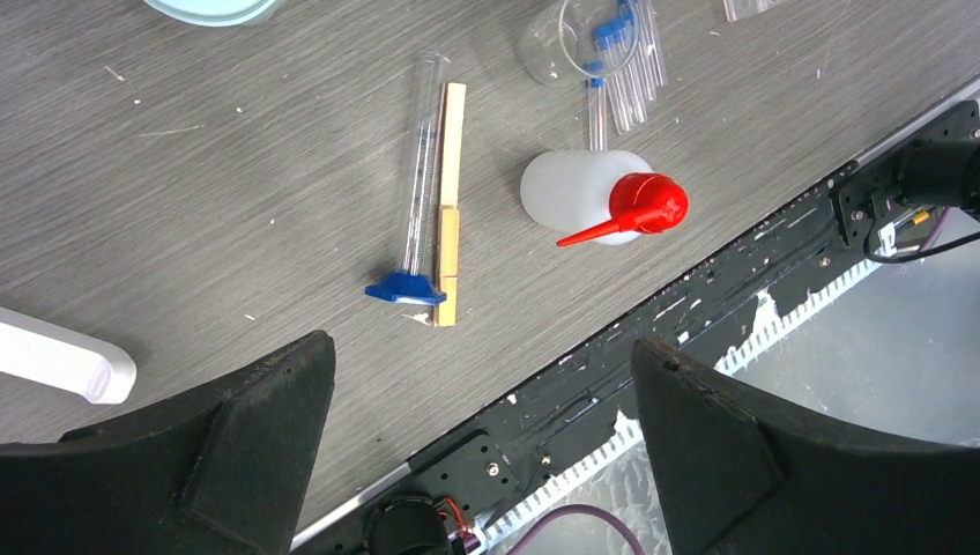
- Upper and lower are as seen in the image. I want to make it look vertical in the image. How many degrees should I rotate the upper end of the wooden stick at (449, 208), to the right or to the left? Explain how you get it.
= Ends: upper (452, 83); lower (446, 326)
Result: turn it 1° left
